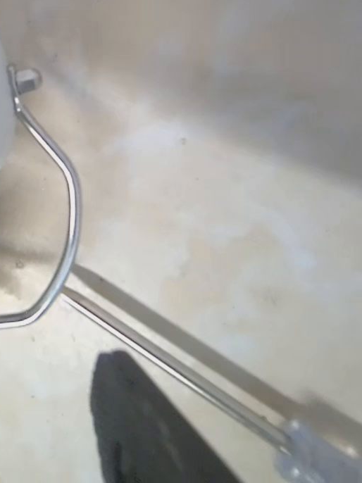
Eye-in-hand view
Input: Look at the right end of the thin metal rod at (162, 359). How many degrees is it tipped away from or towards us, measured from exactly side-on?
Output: Away from us by 13 deg
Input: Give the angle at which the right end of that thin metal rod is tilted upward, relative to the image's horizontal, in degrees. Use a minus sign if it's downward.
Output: -34
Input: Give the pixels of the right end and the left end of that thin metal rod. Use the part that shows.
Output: (291, 447) and (61, 291)
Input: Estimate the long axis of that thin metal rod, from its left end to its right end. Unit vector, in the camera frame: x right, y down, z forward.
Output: [0.87, 0.46, 0.17]
